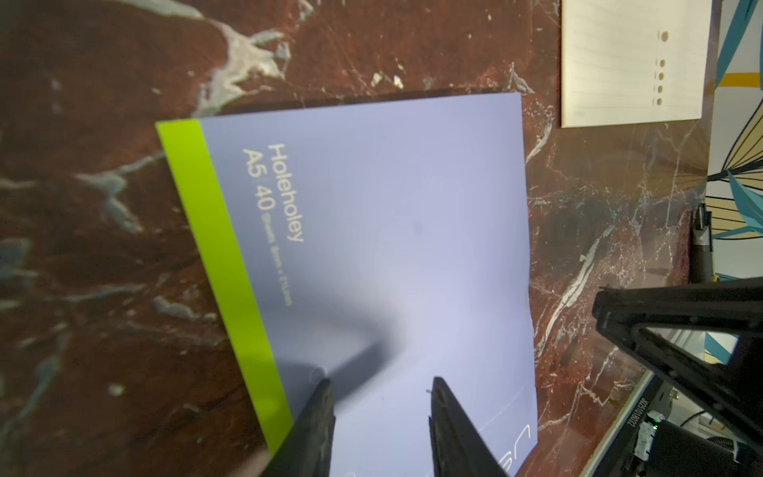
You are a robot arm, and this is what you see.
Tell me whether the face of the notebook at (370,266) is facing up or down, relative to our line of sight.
Down.
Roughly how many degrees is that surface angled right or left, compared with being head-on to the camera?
Right by 30 deg.
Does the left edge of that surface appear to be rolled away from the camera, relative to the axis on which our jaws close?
No.
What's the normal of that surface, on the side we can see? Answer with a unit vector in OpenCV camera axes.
x=0.53, y=0.12, z=-0.84
